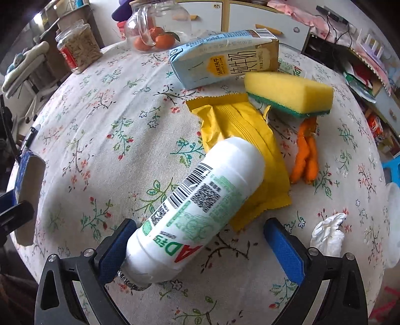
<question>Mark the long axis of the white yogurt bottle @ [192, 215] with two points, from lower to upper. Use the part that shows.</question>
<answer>[127, 281] and [253, 145]</answer>
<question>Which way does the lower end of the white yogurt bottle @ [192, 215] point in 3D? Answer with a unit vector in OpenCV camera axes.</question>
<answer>(-0.67, 0.72, -0.19)</answer>
